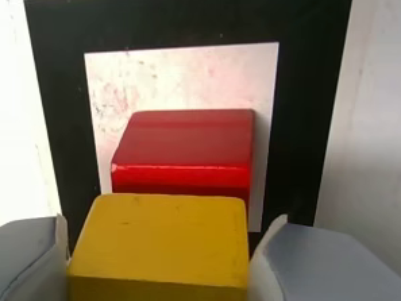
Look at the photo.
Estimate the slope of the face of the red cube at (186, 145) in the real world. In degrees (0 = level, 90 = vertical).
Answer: 89 deg
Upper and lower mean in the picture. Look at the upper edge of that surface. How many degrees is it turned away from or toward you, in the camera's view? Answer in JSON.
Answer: {"direction": "away", "degrees": 64}
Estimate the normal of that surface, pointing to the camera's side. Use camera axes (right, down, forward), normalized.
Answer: [-0.02, -0.90, -0.44]
